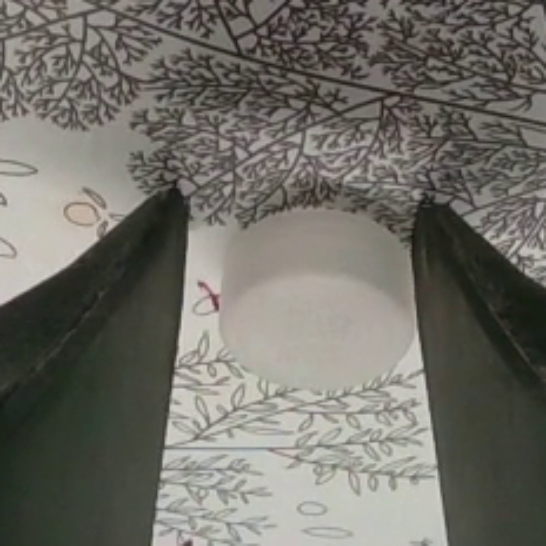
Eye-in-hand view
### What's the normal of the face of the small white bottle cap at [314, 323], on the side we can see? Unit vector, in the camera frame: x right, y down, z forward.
(-0.06, 0.71, -0.71)

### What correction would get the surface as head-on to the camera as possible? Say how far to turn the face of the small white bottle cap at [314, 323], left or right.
Turn it right by 3 degrees

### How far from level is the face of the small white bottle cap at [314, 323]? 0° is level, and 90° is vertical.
4 degrees

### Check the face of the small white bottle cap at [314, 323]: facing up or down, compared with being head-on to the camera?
Down

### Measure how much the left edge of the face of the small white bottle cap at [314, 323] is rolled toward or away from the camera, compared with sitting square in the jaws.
Away from the camera by 2 degrees

